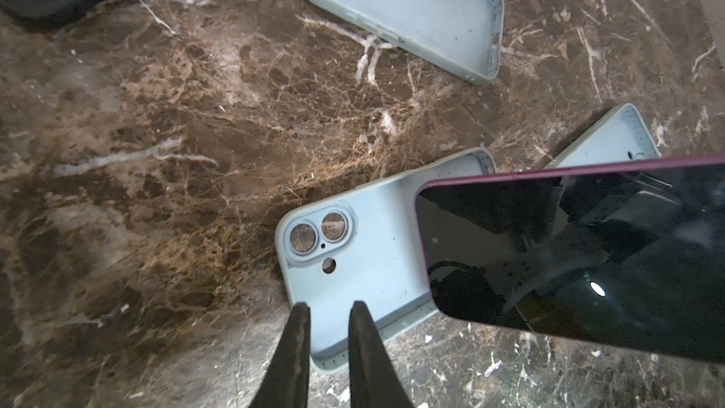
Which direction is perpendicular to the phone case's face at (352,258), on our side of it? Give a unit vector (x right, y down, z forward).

[0.45, 0.01, -0.90]

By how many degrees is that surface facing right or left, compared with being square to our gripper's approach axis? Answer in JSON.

{"direction": "right", "degrees": 22}

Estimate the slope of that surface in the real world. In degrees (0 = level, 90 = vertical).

1 deg.

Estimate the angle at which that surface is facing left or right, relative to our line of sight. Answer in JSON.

{"direction": "right", "degrees": 25}

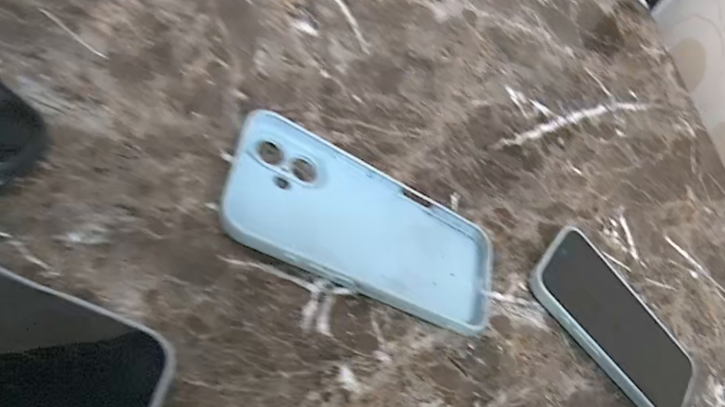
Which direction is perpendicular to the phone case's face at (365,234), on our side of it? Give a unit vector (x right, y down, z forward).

[0.42, -0.56, -0.71]

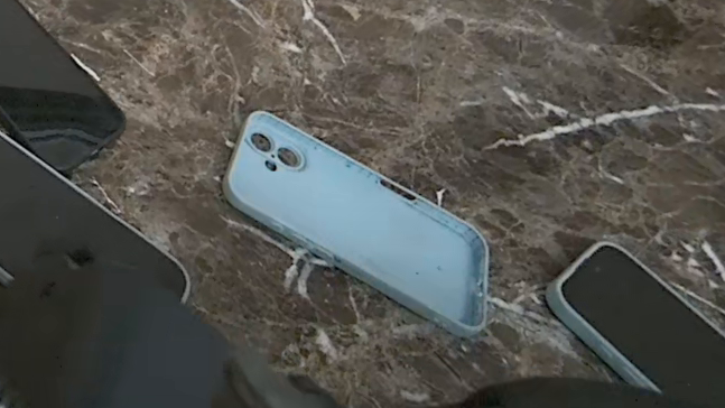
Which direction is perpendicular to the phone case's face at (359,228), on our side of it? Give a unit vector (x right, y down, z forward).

[0.51, -0.53, -0.68]

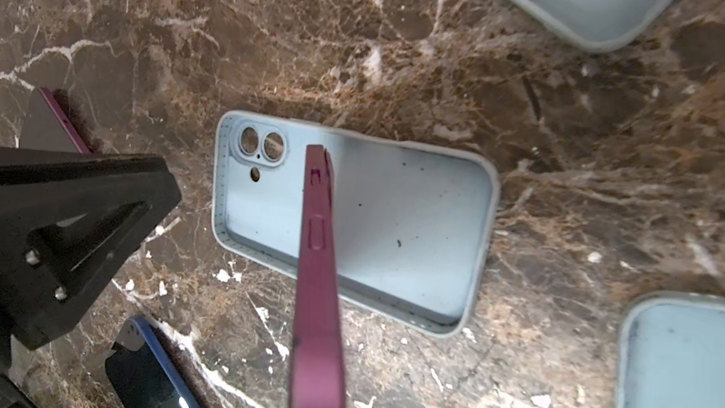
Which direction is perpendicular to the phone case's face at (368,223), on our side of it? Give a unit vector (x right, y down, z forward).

[-0.46, 0.12, -0.88]

